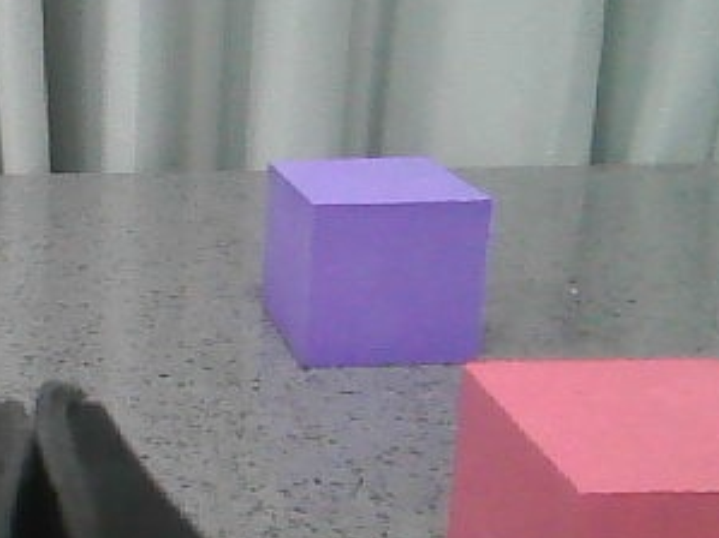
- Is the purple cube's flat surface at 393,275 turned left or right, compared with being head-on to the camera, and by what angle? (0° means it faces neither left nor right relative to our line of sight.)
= right by 20 deg
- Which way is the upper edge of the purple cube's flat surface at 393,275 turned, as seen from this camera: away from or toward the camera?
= toward the camera
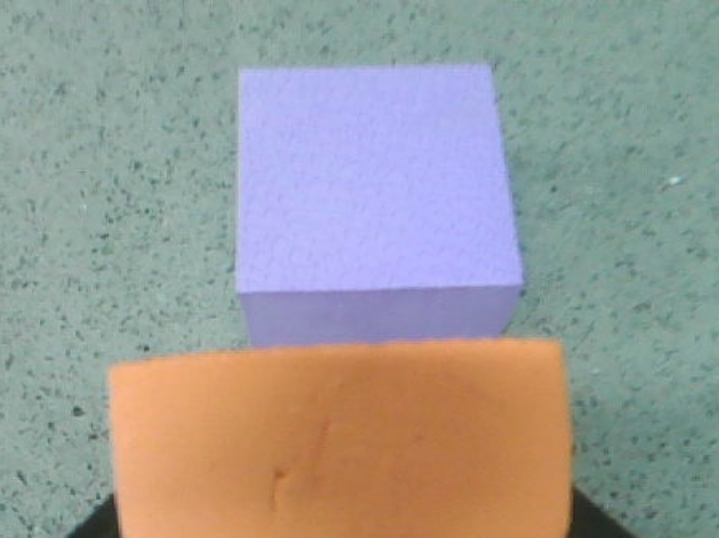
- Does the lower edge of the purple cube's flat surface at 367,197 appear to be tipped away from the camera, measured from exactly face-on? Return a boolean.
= false
